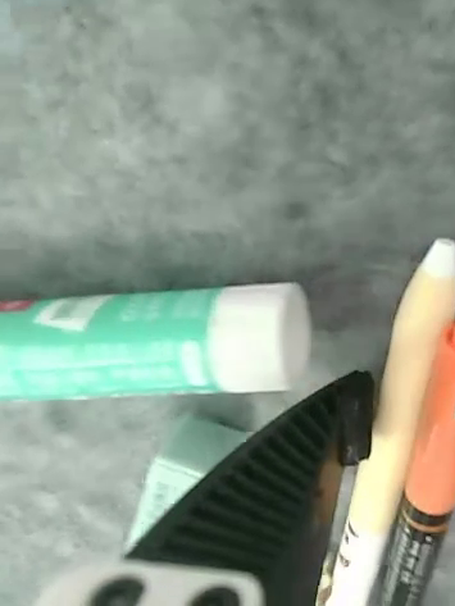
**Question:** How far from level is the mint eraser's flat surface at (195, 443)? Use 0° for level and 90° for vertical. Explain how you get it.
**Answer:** Normal (right, down, forward): (0.07, -0.67, -0.74)
Up: (-0.32, 0.42, -0.85)
Result: 71°

